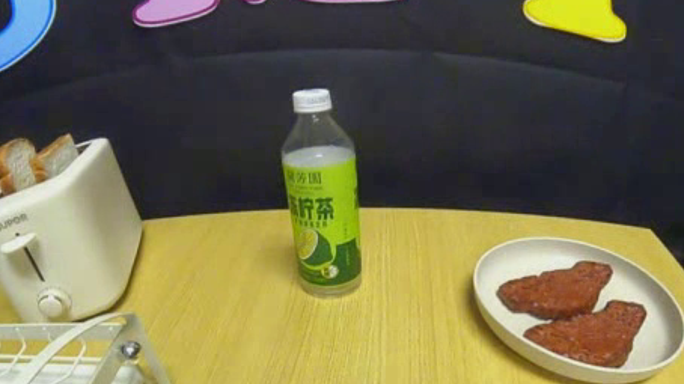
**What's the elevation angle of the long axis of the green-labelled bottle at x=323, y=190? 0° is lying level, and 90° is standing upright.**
82 deg.

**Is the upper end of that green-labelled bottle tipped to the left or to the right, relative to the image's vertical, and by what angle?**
6 deg left.

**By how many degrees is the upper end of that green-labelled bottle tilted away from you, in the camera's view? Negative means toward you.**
-16

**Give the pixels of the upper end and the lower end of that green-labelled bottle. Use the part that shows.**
x=311, y=90 and x=334, y=292

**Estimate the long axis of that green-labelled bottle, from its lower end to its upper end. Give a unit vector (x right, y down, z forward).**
[-0.07, -0.96, -0.26]

